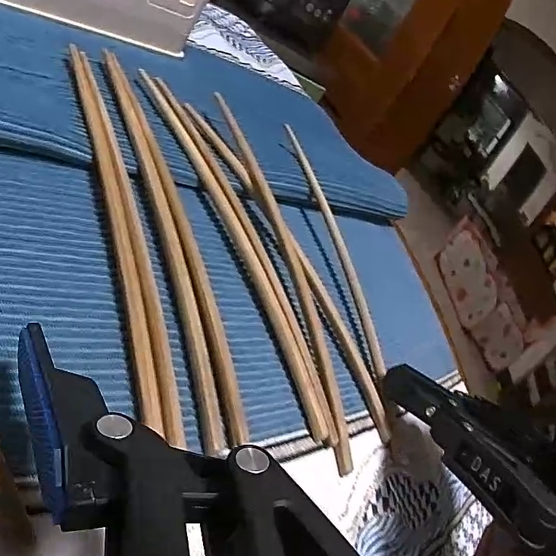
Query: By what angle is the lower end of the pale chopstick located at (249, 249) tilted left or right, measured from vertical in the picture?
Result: 26° right
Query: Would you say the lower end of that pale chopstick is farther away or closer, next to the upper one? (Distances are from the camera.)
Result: closer
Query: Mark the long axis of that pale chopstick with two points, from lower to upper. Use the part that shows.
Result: (324, 441) and (144, 70)
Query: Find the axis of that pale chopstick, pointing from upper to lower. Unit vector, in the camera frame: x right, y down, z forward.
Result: x=0.45, y=0.86, z=-0.25
